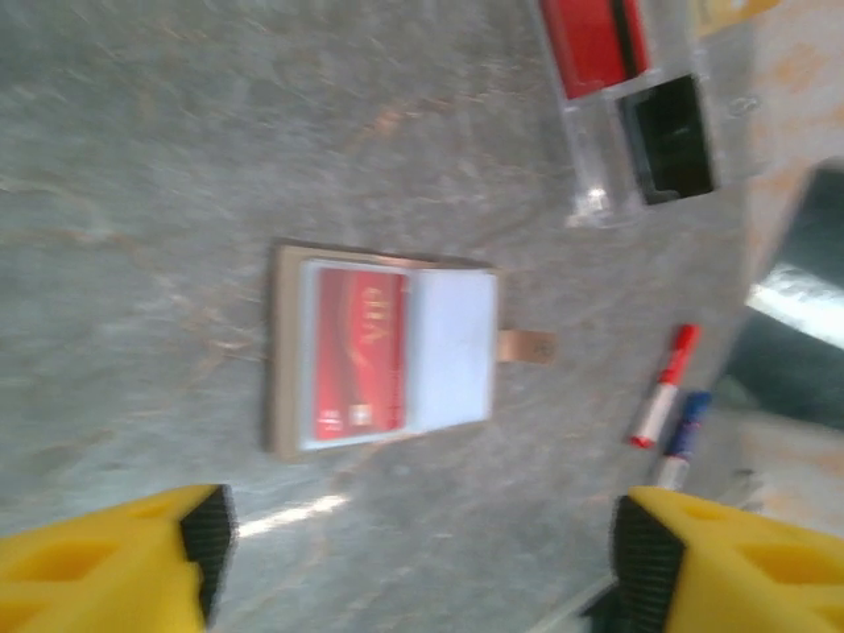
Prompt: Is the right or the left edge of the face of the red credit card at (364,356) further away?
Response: Right.

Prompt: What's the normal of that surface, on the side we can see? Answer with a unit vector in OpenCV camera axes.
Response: x=0.64, y=0.03, z=-0.77

